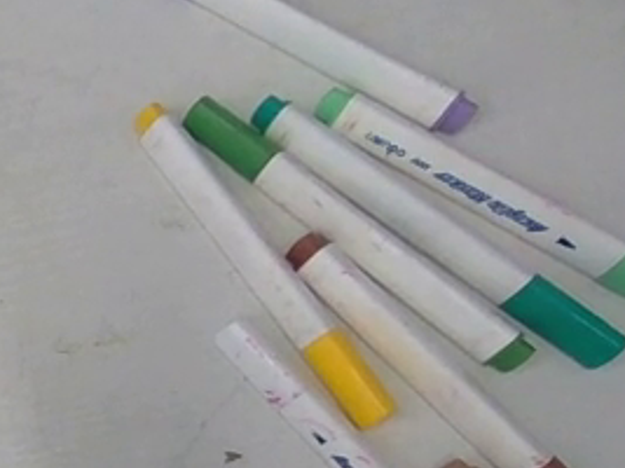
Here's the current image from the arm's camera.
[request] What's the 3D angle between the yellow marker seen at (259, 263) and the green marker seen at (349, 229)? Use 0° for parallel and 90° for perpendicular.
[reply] 12°.
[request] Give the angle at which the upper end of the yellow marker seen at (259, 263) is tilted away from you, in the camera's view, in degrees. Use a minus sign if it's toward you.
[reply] 10
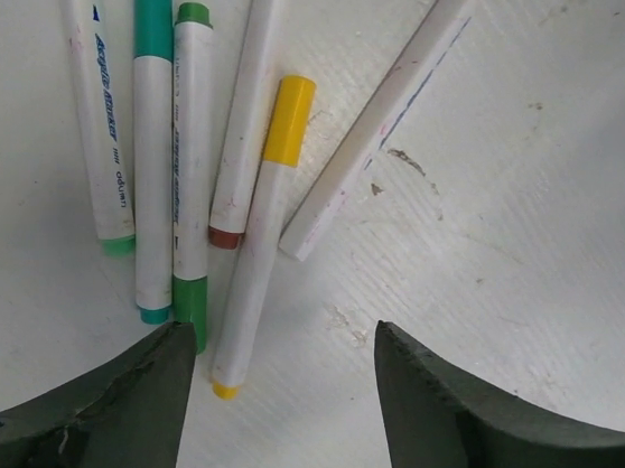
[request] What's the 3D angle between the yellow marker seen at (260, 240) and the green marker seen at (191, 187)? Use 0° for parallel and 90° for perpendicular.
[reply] 11°.
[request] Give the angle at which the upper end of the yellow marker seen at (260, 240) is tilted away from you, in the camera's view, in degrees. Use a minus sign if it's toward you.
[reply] -13
